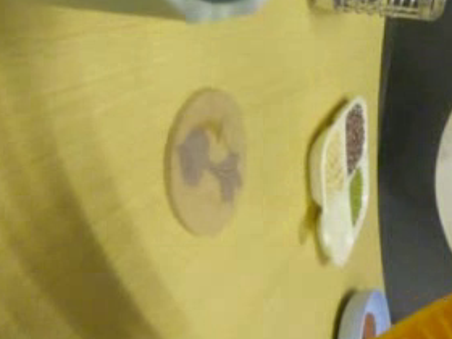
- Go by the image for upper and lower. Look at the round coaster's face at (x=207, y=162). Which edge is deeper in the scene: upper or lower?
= Lower
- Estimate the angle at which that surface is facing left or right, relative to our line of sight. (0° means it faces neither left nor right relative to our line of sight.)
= 61° right
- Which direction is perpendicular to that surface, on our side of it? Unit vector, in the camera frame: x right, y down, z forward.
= (0.89, 0.09, -0.45)
